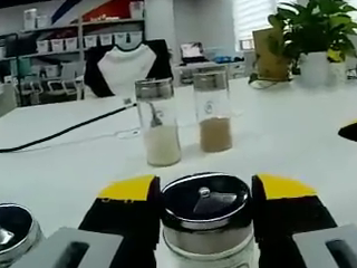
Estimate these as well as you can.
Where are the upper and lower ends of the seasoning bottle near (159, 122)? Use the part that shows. (153, 78) and (166, 165)
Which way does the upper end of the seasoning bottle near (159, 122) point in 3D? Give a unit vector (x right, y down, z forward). [-0.12, -0.94, -0.33]
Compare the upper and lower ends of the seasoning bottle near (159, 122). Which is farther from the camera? the lower end
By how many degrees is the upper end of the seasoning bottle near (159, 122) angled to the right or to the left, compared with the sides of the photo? to the left by 8 deg
